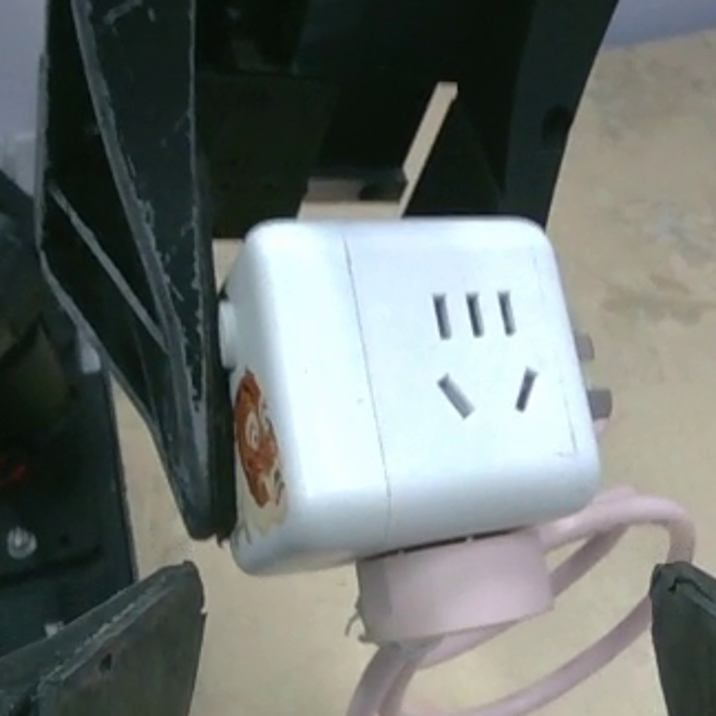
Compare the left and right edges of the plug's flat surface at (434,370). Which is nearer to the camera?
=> Left
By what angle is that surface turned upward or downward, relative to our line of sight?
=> Up by 21 degrees
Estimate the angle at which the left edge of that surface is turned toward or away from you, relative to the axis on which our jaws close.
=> Toward by 22 degrees
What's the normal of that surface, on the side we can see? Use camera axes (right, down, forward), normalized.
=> (0.31, -0.34, -0.89)
